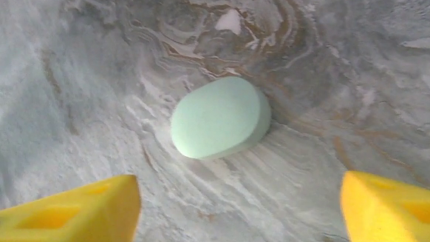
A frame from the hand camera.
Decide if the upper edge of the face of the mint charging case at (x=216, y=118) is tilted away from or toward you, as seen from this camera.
Away
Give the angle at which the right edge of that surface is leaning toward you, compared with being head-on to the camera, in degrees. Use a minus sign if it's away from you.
30
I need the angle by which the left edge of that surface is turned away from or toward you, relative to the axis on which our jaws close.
25 degrees away
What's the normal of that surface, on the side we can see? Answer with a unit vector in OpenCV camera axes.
x=-0.49, y=-0.16, z=-0.86
